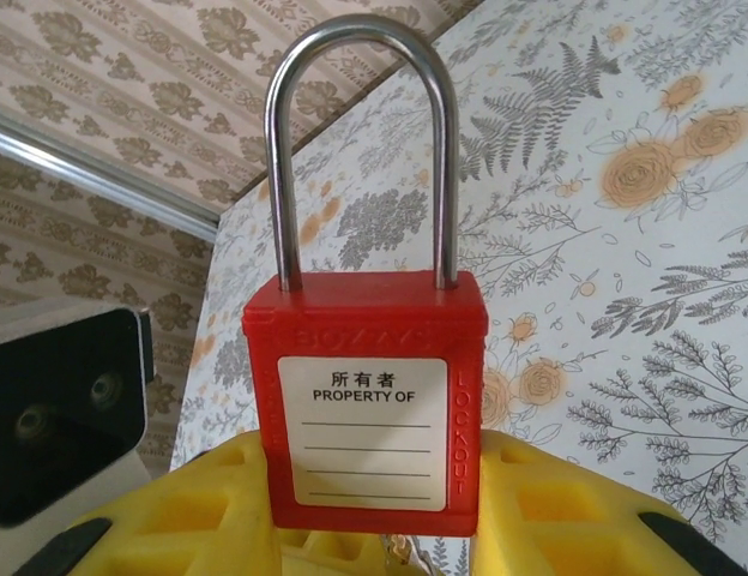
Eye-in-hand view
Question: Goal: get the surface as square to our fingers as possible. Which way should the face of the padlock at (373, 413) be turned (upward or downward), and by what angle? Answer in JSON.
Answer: {"turn": "down", "degrees": 7}

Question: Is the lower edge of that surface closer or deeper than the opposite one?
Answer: deeper

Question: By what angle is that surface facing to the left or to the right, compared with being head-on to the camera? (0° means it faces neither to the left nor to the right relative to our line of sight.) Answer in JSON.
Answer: {"direction": "left", "degrees": 3}

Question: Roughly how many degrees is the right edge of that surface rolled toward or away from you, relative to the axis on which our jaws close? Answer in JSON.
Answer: {"direction": "toward", "degrees": 3}

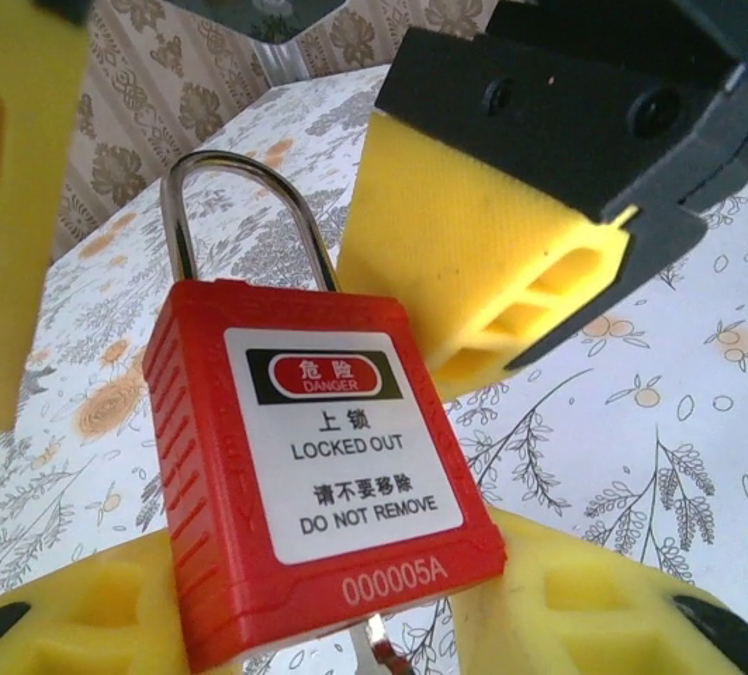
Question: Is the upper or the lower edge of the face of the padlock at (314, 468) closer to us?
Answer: lower

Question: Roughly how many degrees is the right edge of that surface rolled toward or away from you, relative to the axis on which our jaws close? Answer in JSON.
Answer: {"direction": "away", "degrees": 26}

